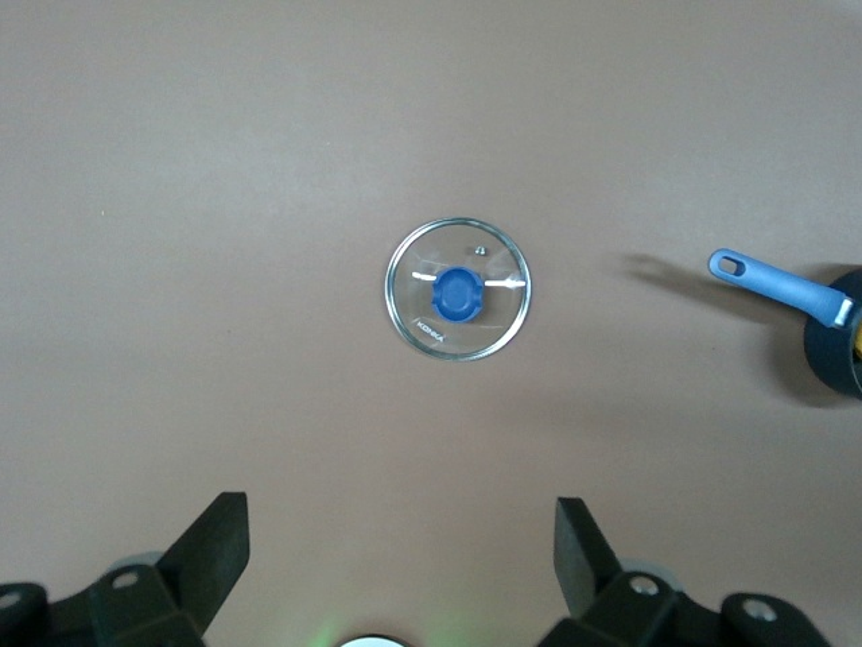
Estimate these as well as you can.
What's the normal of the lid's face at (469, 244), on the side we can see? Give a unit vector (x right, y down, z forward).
x=-0.04, y=0.14, z=-0.99
